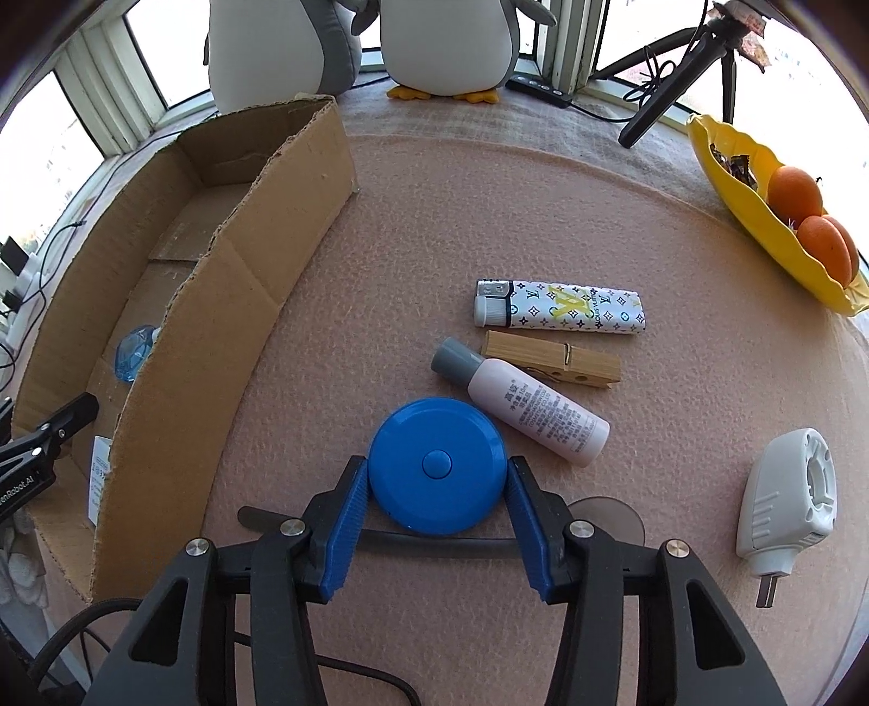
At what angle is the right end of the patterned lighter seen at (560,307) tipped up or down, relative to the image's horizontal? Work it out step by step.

Ends: right (646,316); left (473,303)
Result: 4 deg down

